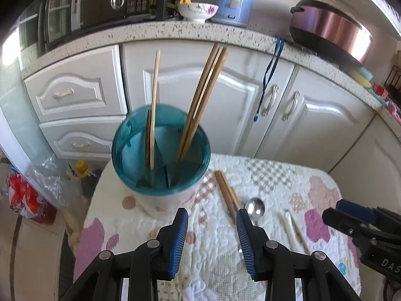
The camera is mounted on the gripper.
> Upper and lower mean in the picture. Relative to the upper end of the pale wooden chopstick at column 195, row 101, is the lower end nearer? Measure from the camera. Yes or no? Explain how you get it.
Ends: lower column 177, row 160; upper column 217, row 43
Axis, upper to lower (right, down, forward): [-0.31, 0.84, 0.45]
Result: no
